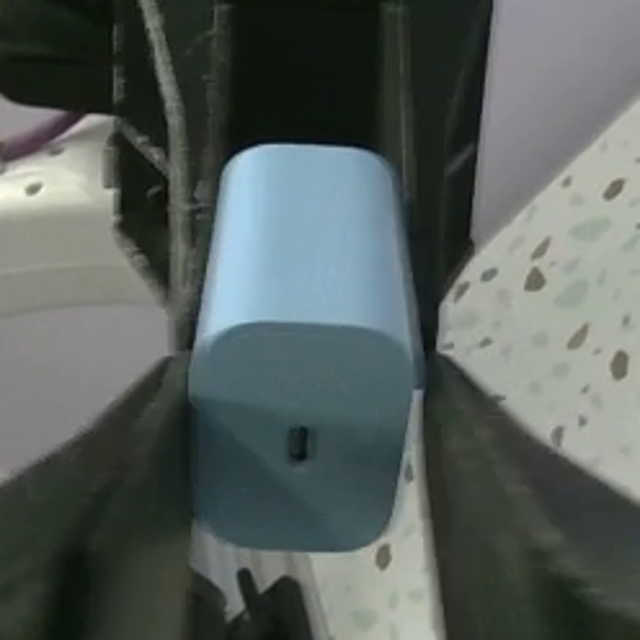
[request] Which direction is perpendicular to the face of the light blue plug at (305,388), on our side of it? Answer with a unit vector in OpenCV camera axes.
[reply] x=-0.01, y=0.62, z=-0.78
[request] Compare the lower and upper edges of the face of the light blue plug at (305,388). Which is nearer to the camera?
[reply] Upper.
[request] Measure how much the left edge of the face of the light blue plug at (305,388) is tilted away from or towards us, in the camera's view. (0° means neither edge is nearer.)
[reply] 2 deg away.
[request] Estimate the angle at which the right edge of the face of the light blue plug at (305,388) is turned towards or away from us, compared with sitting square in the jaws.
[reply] 0 deg.
